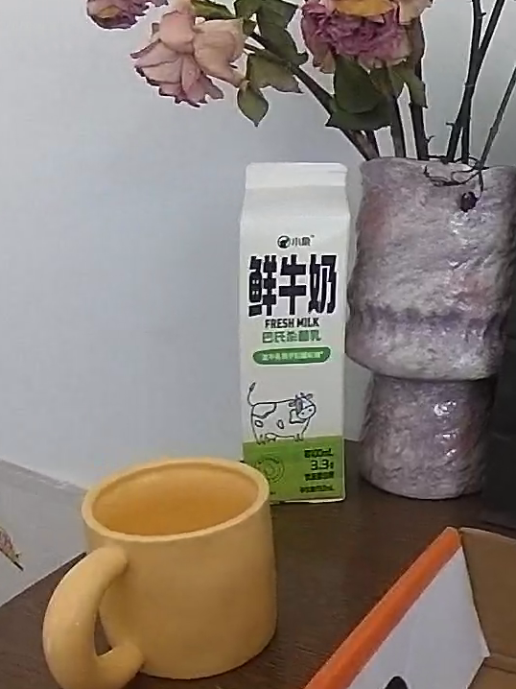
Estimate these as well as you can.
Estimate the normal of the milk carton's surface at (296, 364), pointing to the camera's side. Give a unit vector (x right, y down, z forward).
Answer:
[0.00, 0.19, -0.98]
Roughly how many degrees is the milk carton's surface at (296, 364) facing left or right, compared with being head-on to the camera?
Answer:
3° right
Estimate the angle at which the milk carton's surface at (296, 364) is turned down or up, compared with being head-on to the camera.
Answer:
13° down
